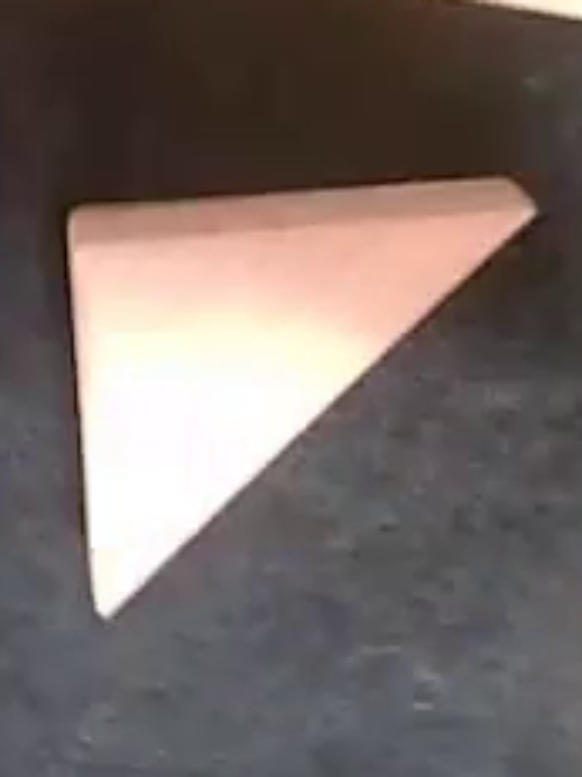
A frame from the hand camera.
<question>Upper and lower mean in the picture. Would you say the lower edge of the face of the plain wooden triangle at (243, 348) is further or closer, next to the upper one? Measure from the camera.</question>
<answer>Further</answer>
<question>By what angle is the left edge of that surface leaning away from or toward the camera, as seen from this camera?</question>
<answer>Toward the camera by 14 degrees</answer>
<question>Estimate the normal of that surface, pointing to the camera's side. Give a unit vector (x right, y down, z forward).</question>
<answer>x=0.24, y=0.52, z=-0.82</answer>
